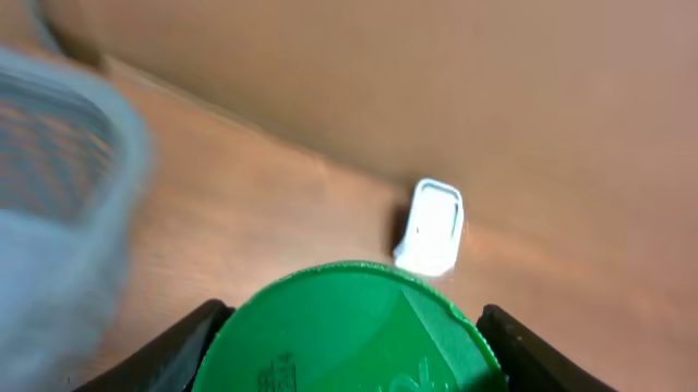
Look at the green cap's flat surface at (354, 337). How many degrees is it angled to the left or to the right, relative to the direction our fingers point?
left by 4 degrees
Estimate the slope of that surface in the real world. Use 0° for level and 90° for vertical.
24 degrees
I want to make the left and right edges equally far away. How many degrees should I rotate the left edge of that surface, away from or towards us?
turn it towards us by 1 degree
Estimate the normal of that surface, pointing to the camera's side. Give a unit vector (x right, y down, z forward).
(-0.04, -0.32, -0.95)
